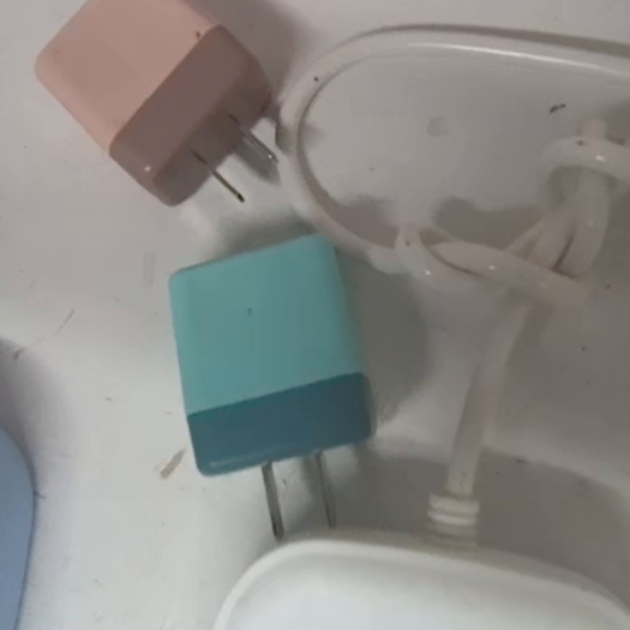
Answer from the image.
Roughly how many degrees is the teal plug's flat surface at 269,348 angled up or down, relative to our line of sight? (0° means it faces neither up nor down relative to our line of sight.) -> up by 6 degrees
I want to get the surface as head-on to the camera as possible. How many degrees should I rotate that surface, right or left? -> turn it right by 11 degrees
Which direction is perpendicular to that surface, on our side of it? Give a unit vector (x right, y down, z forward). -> (-0.13, -0.14, -0.98)
